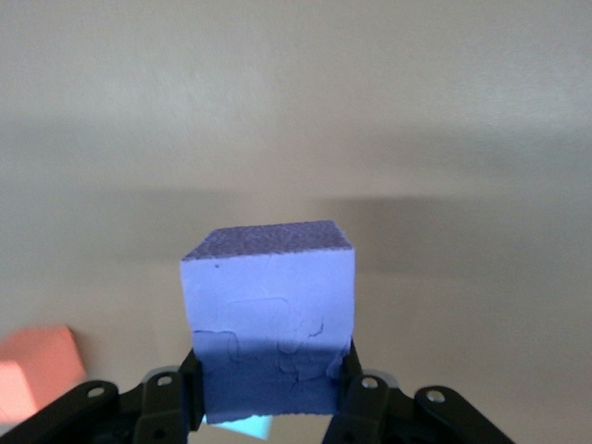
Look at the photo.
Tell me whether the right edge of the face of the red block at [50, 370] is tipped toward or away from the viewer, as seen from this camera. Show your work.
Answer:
Normal (right, down, forward): (0.98, -0.08, -0.15)
Result: away from the viewer
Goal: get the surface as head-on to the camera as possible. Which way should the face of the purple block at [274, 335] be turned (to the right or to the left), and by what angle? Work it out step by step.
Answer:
Normal (right, down, forward): (0.05, 0.16, -0.99)
Result: 0 degrees
